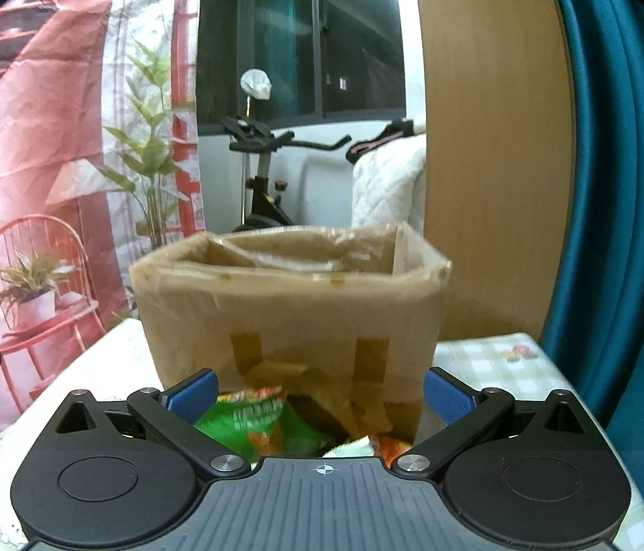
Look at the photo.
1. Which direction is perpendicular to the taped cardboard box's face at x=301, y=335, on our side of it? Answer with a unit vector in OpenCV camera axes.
x=-0.10, y=0.37, z=-0.92
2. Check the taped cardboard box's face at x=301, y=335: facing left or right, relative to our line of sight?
left
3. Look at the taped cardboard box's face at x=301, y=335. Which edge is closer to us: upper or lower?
upper
